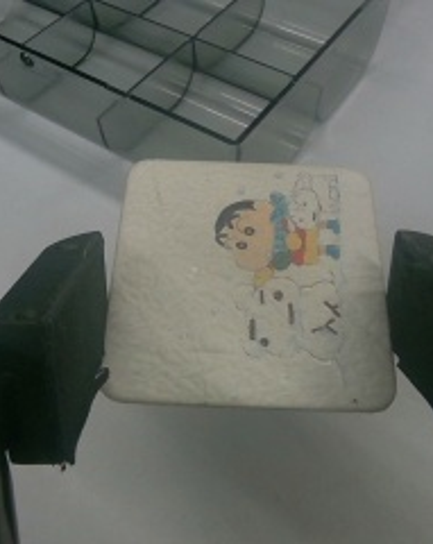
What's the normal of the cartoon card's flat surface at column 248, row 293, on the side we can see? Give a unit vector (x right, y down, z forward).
(-0.01, -0.39, -0.92)
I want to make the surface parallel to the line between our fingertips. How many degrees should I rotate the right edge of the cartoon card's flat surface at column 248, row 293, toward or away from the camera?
turn it away from the camera by 1 deg
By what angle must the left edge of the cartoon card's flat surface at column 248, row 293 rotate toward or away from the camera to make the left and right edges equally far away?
turn it away from the camera by 3 deg
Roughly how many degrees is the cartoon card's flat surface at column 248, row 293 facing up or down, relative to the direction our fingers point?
up by 41 deg
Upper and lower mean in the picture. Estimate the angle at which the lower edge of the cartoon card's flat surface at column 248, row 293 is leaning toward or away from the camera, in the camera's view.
toward the camera by 21 deg
